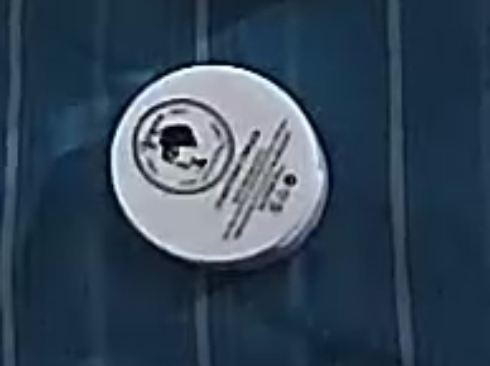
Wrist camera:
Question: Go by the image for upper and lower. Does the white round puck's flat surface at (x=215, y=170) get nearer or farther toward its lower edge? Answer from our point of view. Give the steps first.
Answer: Normal (right, down, forward): (-0.15, -0.14, -0.98)
Result: nearer

